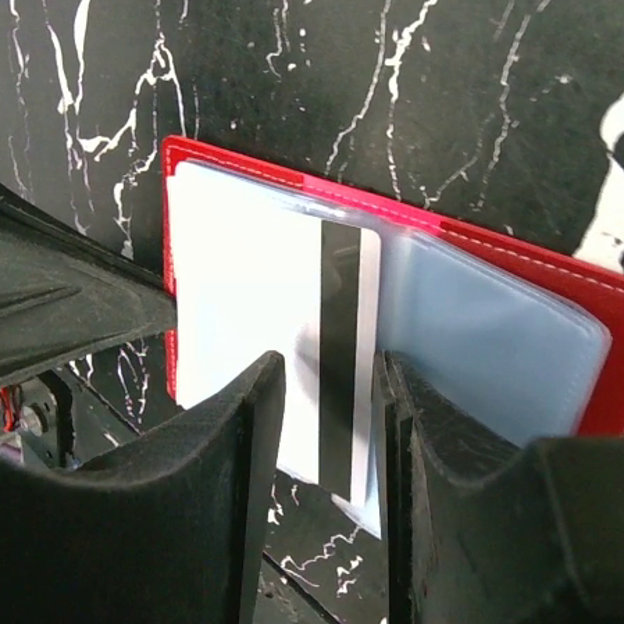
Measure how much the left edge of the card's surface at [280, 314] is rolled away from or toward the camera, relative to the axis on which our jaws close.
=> 36 degrees away from the camera
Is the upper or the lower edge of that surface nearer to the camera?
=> The upper edge
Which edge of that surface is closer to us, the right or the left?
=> The right edge
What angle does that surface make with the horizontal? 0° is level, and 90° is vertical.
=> 1 degree
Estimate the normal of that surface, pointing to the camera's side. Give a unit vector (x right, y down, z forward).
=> [-0.63, 0.30, -0.71]
